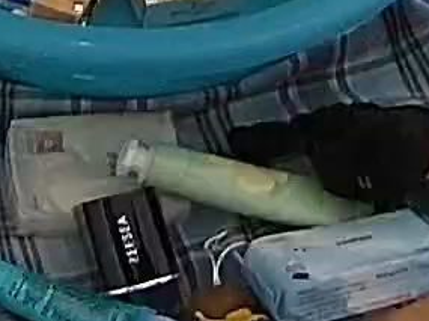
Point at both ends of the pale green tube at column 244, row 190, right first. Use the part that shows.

column 373, row 217 and column 117, row 155

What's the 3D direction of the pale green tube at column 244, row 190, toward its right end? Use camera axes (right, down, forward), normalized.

(0.94, 0.28, 0.20)

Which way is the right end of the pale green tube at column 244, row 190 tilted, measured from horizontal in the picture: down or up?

down

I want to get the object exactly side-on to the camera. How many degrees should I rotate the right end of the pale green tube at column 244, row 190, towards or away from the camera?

turn it towards the camera by 14 degrees

